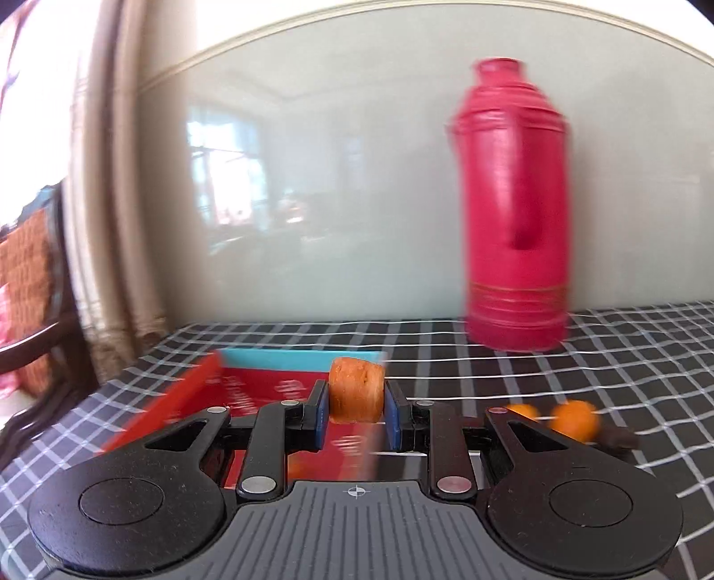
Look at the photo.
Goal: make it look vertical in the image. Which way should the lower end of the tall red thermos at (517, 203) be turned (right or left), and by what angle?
turn it left by 3°
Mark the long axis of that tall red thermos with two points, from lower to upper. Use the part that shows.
(512, 351) and (499, 57)
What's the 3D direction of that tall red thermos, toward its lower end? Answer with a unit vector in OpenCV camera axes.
x=0.12, y=0.94, z=0.31
